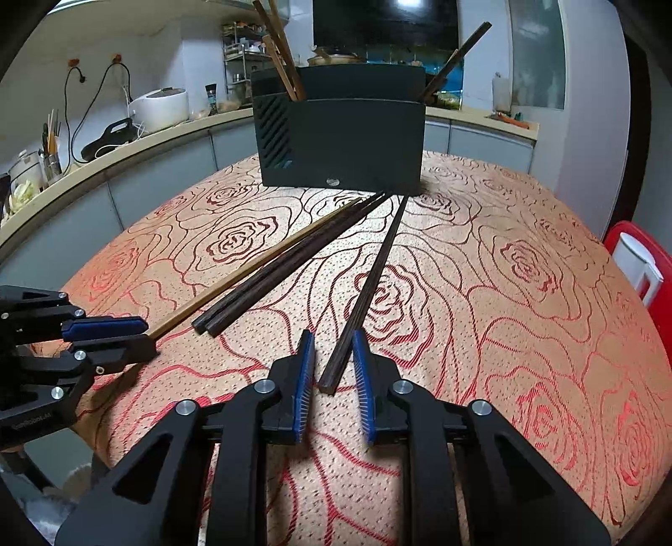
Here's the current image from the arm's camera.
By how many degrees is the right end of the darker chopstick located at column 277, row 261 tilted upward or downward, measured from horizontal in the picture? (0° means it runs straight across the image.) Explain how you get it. Ends: right column 365, row 199; left column 193, row 328
Result: up by 37 deg
